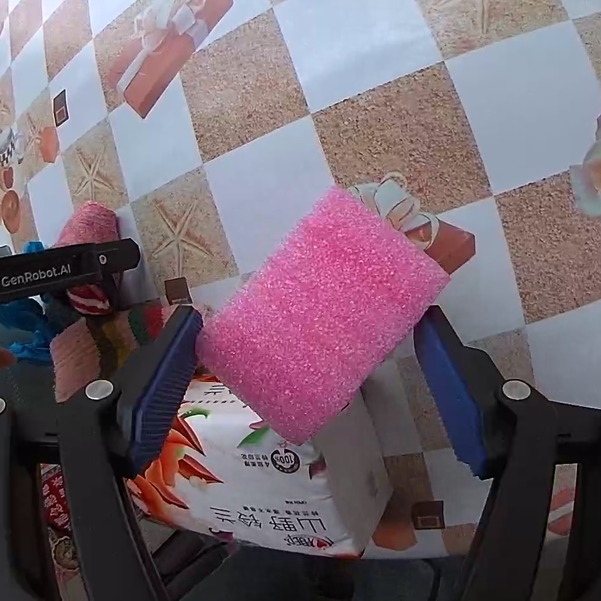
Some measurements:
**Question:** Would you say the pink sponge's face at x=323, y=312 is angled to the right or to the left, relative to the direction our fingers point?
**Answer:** To the left

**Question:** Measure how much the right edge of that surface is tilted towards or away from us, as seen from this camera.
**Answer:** Towards us by 7°

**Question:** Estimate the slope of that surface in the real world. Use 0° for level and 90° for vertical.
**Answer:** 27°

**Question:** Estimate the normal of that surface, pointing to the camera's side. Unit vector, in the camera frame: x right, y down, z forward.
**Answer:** (-0.18, -0.08, -0.98)

